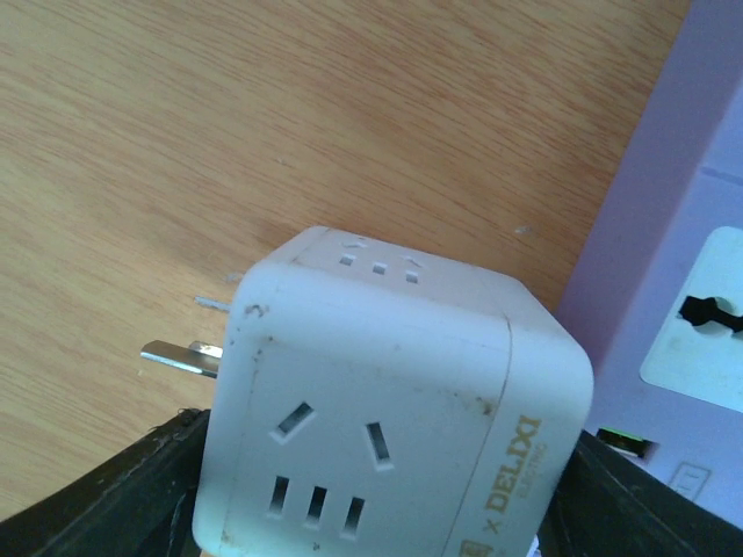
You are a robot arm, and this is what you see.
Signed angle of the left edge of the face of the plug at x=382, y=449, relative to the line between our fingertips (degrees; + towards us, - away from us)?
-4
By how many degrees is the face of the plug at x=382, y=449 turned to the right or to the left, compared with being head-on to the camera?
left by 3 deg
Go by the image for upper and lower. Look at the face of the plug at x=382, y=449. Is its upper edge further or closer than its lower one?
closer
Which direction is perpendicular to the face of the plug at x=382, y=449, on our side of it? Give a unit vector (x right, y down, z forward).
(-0.07, 0.18, -0.98)
